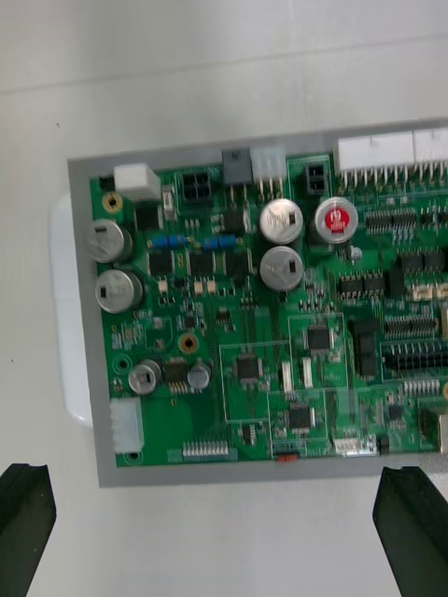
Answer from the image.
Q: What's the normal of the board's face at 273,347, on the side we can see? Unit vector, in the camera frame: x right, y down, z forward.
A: x=-0.06, y=0.07, z=-1.00
